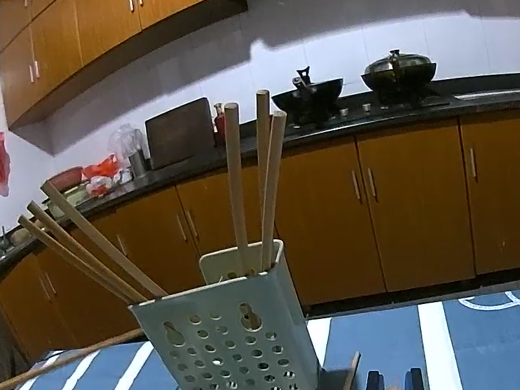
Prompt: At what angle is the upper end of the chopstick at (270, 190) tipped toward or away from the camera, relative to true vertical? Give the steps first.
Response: Ends: upper (279, 111); lower (266, 271)
Axis, lower to upper (right, down, forward): [0.04, -0.81, -0.59]
Up: [-0.28, -0.94, -0.19]
Result: 26 deg toward the camera.

